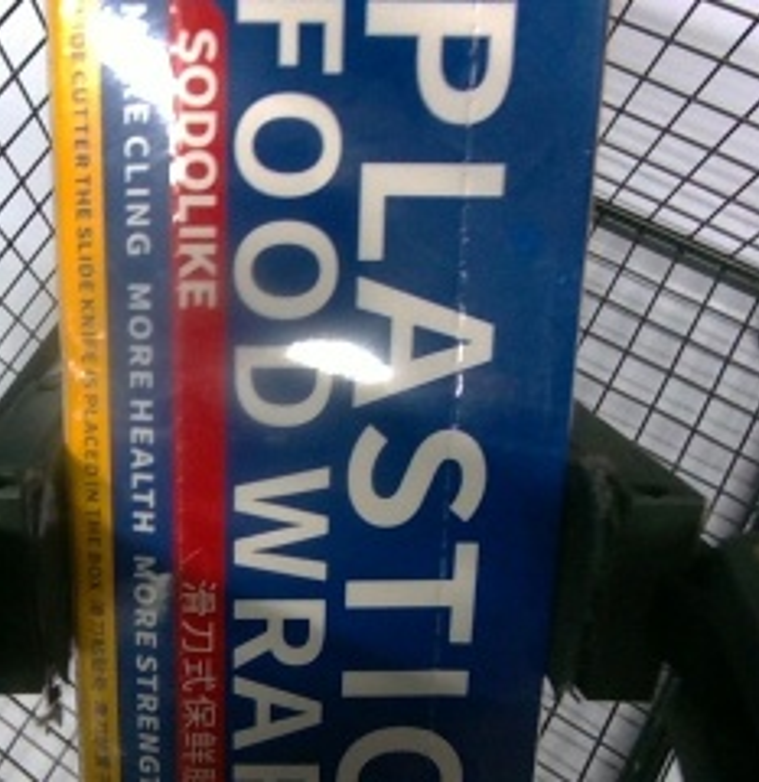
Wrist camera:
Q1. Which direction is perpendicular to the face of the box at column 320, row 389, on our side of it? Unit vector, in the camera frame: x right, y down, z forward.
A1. (0.21, 0.23, -0.95)

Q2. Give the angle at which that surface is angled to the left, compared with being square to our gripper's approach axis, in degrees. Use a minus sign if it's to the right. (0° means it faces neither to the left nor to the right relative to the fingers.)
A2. 1

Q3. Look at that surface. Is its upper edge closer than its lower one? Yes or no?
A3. yes

